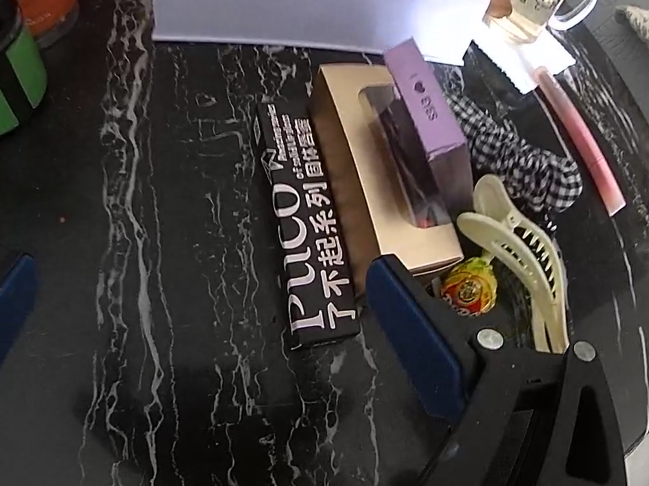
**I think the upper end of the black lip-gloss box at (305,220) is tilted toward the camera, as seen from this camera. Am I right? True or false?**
False.

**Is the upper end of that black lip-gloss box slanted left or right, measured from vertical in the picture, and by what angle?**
11 degrees left.

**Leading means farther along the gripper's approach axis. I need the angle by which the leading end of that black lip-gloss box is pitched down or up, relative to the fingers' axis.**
39 degrees up.

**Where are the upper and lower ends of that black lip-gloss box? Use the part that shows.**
(278,98) and (326,343)

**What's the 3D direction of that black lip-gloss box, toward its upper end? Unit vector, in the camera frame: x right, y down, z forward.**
(-0.20, -0.93, 0.31)

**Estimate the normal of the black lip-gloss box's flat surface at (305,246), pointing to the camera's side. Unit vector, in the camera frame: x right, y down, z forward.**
(0.23, -0.34, -0.91)

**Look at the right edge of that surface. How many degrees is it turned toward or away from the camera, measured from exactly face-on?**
12 degrees away.

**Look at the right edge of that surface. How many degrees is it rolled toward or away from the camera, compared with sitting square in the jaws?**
4 degrees toward.

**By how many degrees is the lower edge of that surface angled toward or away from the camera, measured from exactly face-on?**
20 degrees toward.

